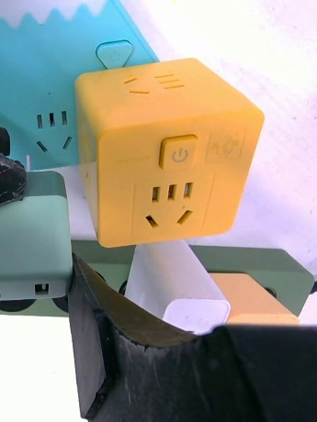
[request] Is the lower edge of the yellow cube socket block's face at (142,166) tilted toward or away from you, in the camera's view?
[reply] Away.
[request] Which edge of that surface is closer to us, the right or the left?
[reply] Left.
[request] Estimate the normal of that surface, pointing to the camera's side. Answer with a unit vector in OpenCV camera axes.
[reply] x=0.29, y=0.61, z=-0.73
